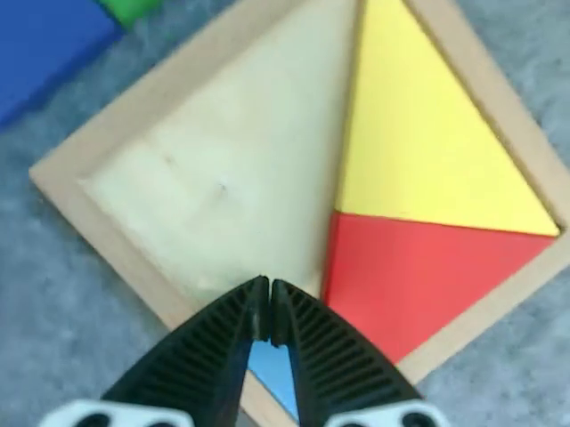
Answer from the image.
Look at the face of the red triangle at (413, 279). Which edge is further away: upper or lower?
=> lower
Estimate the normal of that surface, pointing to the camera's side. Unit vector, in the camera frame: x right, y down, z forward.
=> [0.06, 0.13, -0.99]
